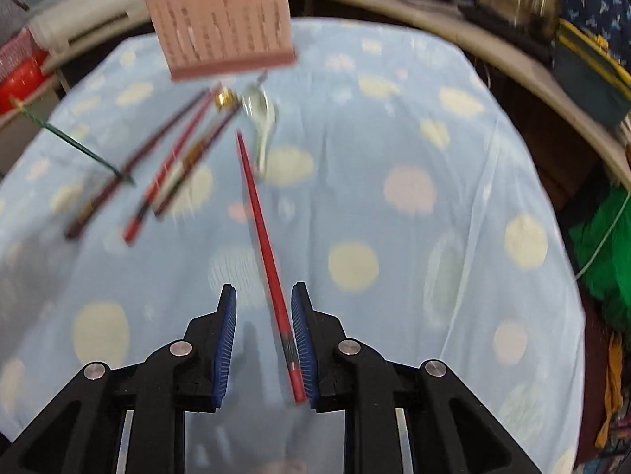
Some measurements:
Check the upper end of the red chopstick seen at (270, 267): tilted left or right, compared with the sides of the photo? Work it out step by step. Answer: Ends: upper (238, 131); lower (302, 402)
Result: Left
